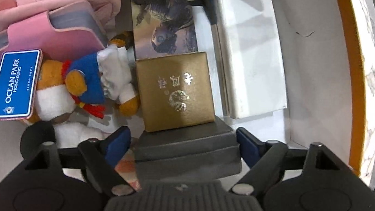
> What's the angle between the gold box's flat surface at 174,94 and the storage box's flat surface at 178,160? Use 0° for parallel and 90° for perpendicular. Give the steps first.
Normal (right, down, forward): x=0.16, y=0.01, z=-0.99
Other normal: x=0.10, y=-0.10, z=-0.99
Result: 7°
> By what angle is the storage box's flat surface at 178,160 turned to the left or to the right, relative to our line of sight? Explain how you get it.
Normal (right, down, forward): x=0.10, y=-0.10, z=-0.99
Result: to the right by 3°
